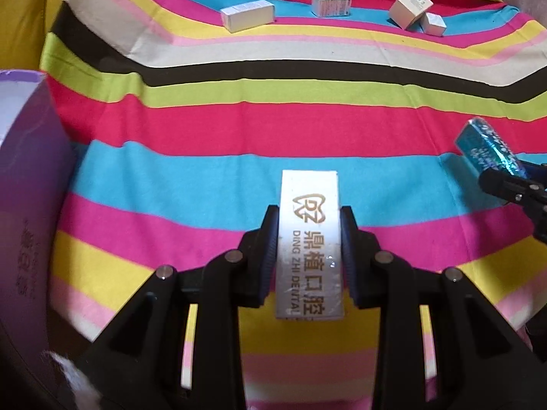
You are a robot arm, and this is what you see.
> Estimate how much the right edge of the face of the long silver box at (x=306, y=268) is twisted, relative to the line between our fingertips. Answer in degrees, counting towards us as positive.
0
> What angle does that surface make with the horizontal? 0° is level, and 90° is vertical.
4 degrees
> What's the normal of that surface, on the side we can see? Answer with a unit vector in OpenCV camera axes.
[-0.11, -0.36, -0.92]
